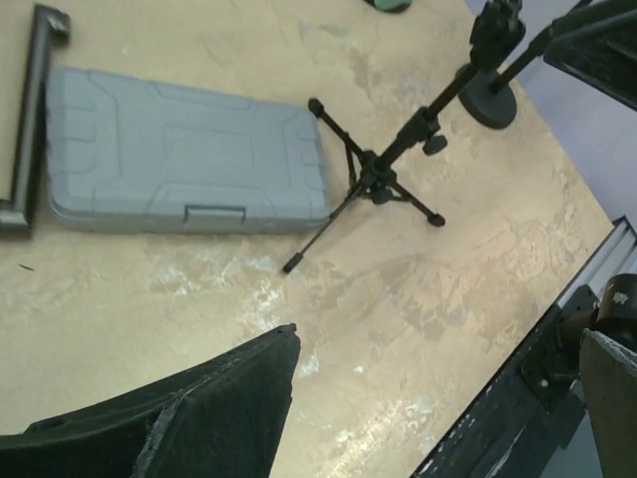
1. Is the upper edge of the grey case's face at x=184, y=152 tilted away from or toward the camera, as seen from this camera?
away
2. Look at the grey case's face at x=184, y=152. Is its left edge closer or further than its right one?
closer
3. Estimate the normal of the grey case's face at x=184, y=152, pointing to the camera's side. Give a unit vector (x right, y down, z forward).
(0.34, -0.35, -0.87)
